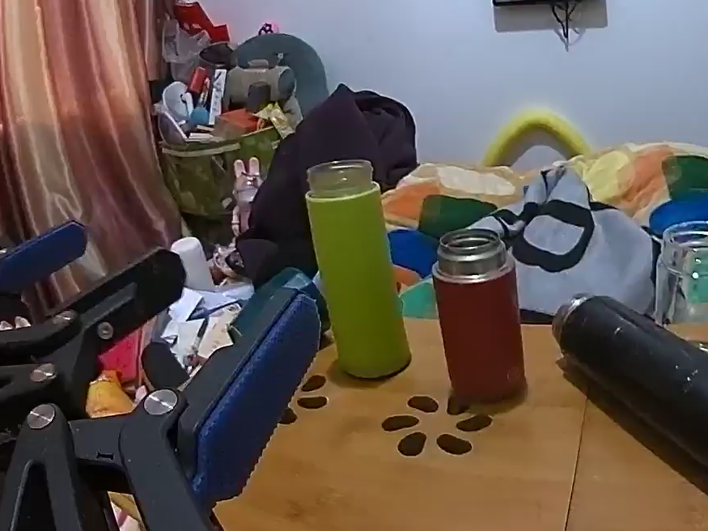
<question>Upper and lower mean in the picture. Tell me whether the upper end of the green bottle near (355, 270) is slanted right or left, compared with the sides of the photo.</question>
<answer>left</answer>
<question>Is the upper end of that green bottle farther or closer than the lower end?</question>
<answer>closer</answer>
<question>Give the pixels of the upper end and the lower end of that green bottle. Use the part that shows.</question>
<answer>(336, 161) and (381, 377)</answer>
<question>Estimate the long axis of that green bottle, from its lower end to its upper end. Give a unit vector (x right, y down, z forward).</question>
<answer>(-0.18, -0.93, -0.33)</answer>
